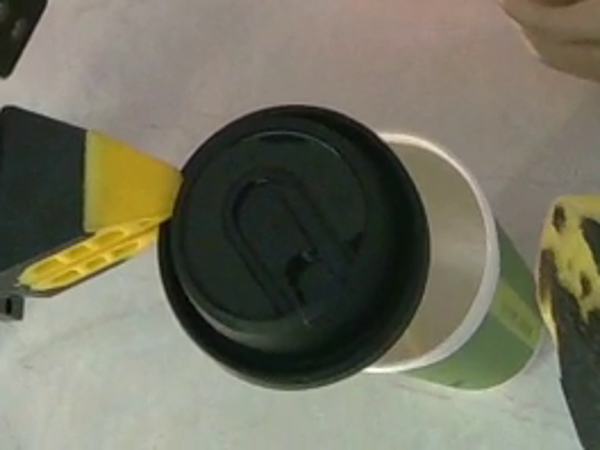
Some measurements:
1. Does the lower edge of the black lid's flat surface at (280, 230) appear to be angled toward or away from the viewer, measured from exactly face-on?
Toward the viewer
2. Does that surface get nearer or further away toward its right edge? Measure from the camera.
Nearer
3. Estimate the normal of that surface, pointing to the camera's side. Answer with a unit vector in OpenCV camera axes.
(-0.31, -0.28, -0.91)
